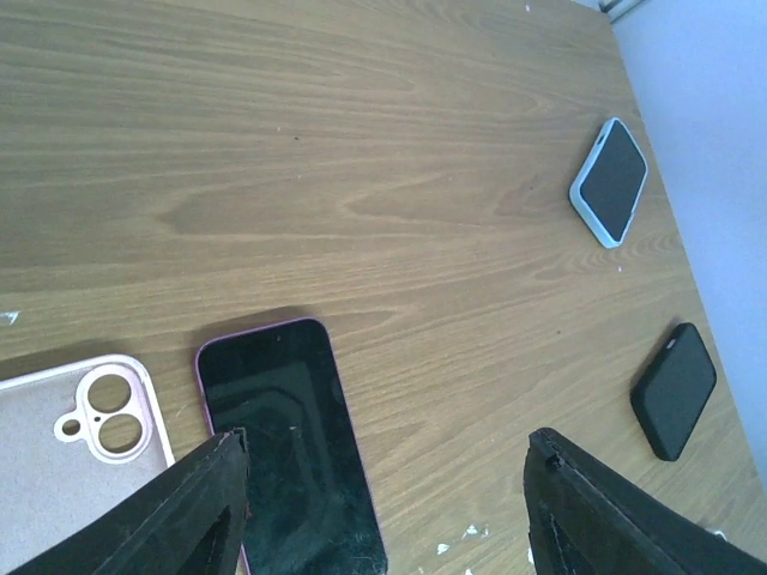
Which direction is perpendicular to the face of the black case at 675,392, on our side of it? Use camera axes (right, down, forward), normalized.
[0.56, -0.22, -0.80]
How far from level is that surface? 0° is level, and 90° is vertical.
1 degree
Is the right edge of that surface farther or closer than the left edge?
farther
